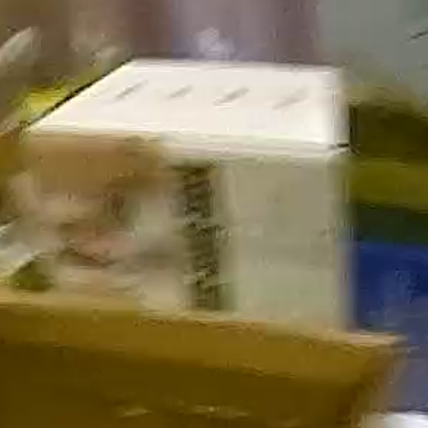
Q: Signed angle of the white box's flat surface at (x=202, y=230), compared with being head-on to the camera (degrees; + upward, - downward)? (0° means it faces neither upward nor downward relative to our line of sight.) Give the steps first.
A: Normal (right, down, forward): [-0.39, 0.38, -0.84]
Result: -25
